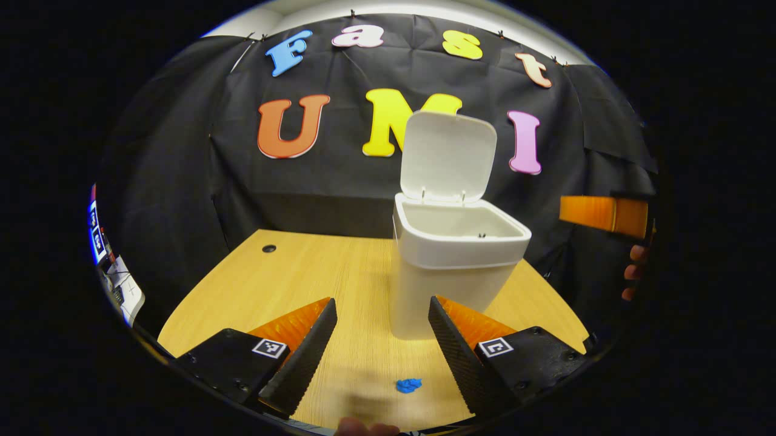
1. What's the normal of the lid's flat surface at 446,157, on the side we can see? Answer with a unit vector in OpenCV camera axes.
(0.03, 0.40, -0.91)
